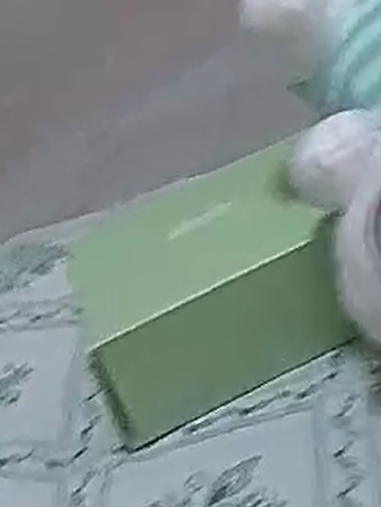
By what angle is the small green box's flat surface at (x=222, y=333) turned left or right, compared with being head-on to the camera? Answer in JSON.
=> {"direction": "right", "degrees": 7}
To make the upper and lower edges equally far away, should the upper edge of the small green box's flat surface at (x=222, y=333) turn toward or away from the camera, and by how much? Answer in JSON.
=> {"turn": "away", "degrees": 24}
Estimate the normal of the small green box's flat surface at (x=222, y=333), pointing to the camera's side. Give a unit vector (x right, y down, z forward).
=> [0.08, 0.35, -0.93]
